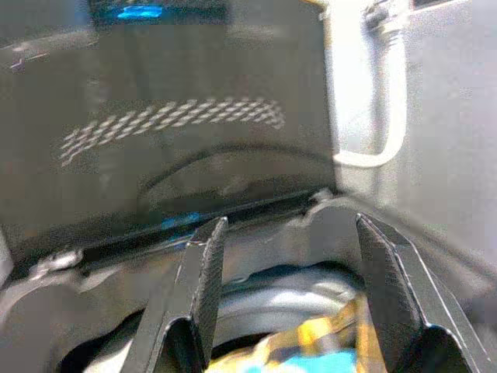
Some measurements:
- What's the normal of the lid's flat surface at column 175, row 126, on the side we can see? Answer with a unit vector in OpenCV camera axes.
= [0.33, 0.29, -0.90]
